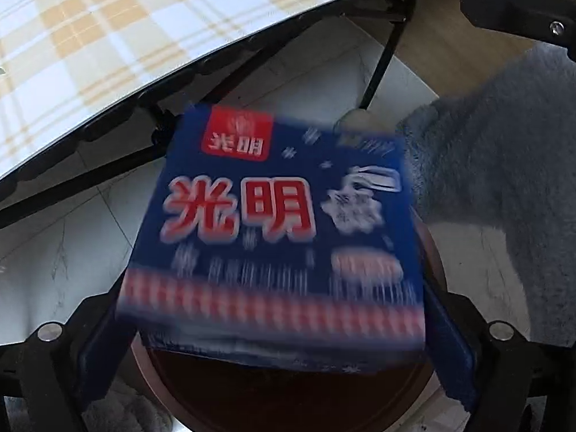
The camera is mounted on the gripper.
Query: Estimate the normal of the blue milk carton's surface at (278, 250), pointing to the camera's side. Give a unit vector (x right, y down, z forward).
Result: (0.16, -0.51, -0.84)
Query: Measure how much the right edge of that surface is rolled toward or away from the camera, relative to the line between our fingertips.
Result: 6° away
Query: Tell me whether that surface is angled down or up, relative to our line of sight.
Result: up
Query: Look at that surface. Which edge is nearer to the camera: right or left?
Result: left
